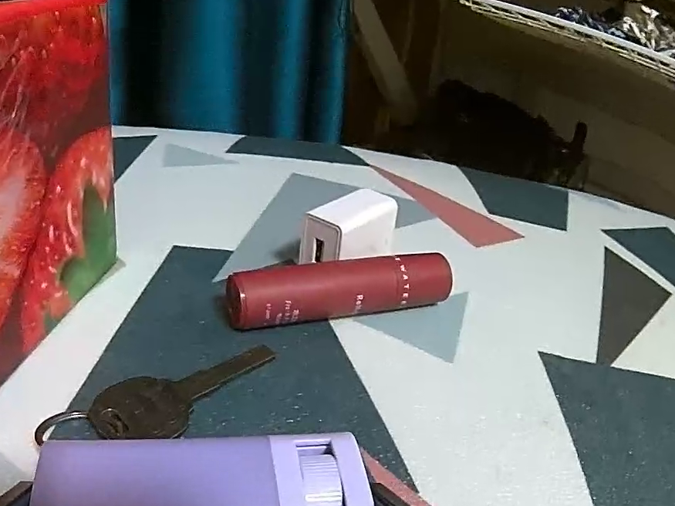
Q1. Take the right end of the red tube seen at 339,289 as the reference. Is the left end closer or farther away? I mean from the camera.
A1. closer

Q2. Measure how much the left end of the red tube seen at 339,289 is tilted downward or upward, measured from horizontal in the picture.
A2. 8° downward

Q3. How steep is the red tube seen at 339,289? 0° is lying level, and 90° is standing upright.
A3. 2°

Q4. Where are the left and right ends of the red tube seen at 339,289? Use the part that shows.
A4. 226,306 and 451,274

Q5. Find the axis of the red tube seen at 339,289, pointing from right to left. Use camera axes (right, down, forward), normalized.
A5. [-0.90, 0.11, -0.42]

